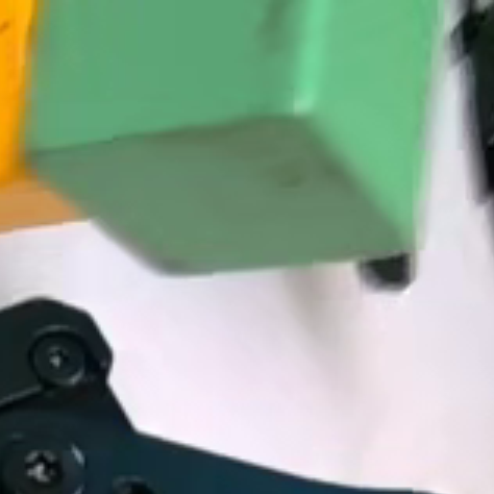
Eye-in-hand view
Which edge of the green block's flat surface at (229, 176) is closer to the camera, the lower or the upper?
the upper edge

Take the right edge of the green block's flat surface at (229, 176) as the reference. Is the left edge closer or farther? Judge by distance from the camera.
farther

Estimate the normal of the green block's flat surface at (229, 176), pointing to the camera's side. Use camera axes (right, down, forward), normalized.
x=-0.11, y=0.92, z=-0.38

